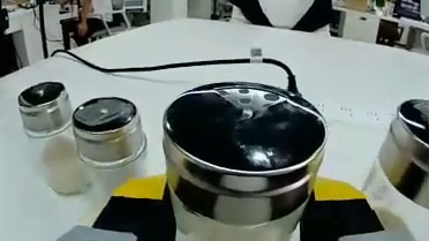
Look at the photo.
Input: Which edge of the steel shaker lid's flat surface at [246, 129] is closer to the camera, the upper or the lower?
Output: Lower
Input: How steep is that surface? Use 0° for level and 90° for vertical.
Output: 9 degrees
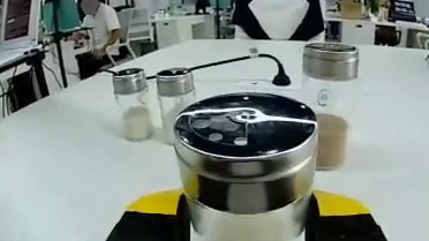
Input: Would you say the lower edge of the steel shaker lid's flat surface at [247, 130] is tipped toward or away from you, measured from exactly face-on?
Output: Toward
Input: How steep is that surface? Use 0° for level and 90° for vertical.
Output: 6 degrees
